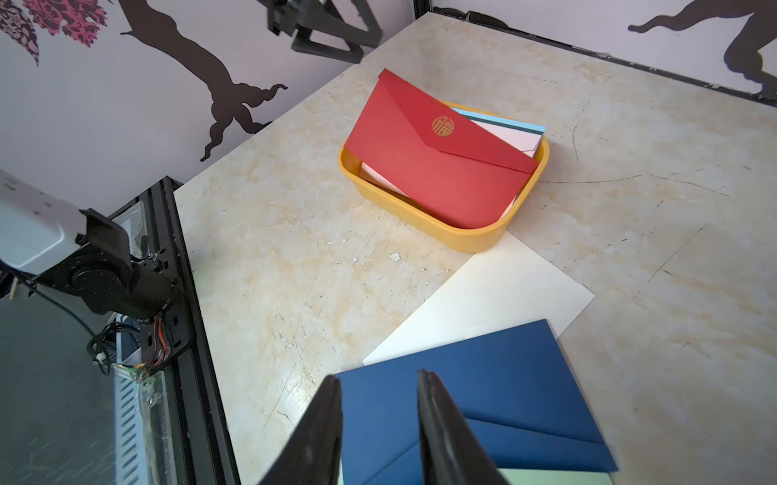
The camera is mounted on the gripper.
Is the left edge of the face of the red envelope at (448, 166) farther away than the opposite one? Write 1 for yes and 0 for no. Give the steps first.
Normal (right, down, forward): (-0.39, 0.02, -0.92)
Result: 1
